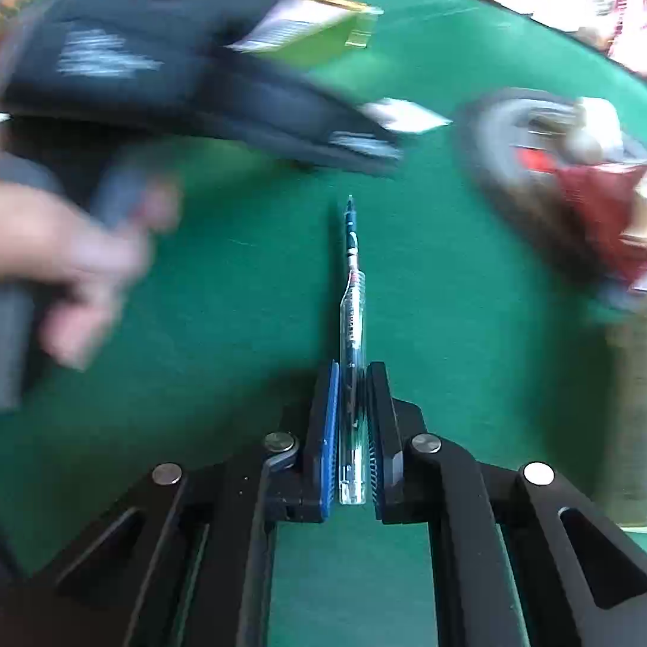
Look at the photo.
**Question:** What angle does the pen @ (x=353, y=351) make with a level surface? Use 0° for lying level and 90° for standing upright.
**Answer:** 4°

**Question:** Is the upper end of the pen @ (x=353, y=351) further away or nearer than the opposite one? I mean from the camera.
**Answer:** Further away

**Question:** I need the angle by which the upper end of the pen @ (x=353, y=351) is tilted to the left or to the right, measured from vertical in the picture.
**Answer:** 0°

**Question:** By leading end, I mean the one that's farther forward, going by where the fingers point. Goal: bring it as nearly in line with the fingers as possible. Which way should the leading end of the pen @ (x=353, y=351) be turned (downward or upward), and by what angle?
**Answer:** Turn it down by 38°

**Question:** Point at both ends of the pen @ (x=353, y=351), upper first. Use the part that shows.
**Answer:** (x=353, y=196) and (x=352, y=504)

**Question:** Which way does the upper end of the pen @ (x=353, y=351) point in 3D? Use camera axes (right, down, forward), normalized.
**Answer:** (0.05, -0.87, 0.50)

